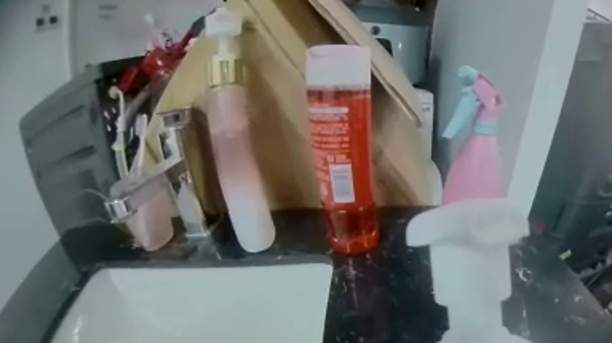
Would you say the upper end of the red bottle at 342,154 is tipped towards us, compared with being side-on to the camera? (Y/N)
Y
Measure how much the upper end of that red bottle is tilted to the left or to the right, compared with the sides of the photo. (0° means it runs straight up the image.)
left by 5 degrees
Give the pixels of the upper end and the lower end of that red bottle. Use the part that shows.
338,45 and 357,254
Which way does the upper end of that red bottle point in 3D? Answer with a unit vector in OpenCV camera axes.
[-0.17, -0.93, -0.33]
